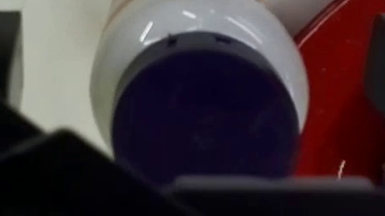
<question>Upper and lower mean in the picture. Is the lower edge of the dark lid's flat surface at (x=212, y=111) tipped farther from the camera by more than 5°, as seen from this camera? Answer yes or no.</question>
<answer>Yes.</answer>
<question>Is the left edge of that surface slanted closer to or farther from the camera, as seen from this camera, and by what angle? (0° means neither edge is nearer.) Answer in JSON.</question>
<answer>{"direction": "closer", "degrees": 6}</answer>
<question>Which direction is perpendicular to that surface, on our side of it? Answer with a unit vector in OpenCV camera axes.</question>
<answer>x=0.07, y=0.30, z=-0.95</answer>
